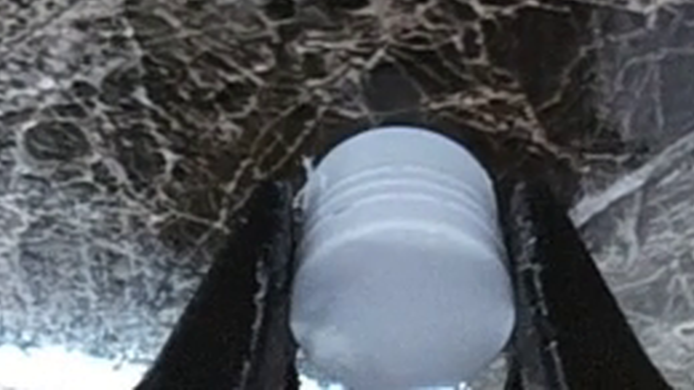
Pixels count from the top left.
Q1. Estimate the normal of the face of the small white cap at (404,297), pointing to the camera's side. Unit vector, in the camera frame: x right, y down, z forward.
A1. (-0.04, 0.38, -0.93)

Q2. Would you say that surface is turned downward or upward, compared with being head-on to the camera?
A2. Downward.

